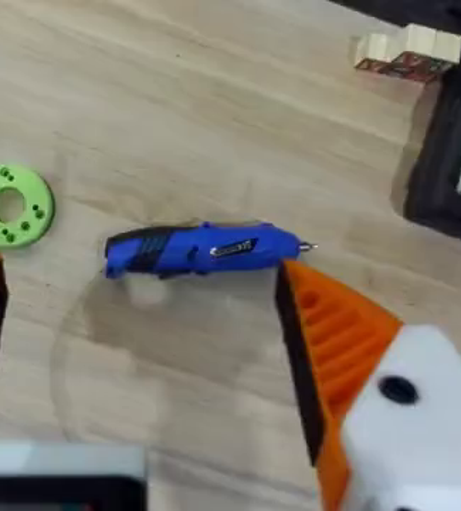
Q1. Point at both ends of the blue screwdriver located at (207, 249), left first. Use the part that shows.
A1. (104, 255) and (315, 243)

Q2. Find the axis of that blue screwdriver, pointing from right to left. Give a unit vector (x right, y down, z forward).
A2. (-0.98, 0.06, -0.19)

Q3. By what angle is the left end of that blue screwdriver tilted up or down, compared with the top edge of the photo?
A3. down by 3 degrees

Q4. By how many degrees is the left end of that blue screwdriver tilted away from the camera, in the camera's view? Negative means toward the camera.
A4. -9

